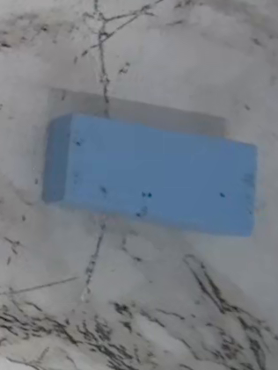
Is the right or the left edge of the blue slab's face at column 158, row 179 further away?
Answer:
Right.
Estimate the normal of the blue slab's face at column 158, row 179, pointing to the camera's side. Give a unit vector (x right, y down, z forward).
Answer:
x=0.52, y=-0.08, z=-0.85
